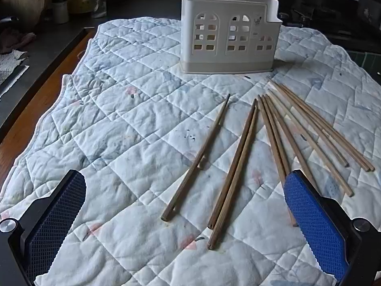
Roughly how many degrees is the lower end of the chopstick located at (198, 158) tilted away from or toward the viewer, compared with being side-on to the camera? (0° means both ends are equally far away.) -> 44° toward the viewer
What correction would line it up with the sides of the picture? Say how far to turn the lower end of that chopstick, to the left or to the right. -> turn it 28° to the right
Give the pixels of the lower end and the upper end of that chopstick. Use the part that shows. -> (163, 220) and (231, 95)
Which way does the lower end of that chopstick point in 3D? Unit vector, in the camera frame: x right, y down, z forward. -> x=-0.38, y=0.63, z=-0.67
